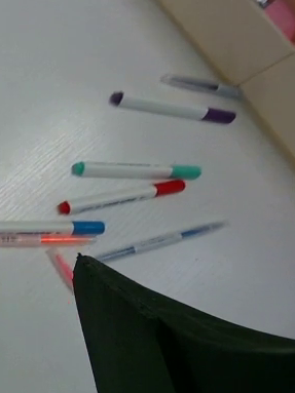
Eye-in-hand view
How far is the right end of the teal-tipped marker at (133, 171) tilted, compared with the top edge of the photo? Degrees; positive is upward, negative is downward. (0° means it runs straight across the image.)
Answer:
-2
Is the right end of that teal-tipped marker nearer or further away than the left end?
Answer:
further away
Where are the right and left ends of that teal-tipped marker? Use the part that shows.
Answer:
(200, 173) and (72, 168)
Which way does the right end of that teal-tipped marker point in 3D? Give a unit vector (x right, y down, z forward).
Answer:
(0.90, 0.04, 0.44)
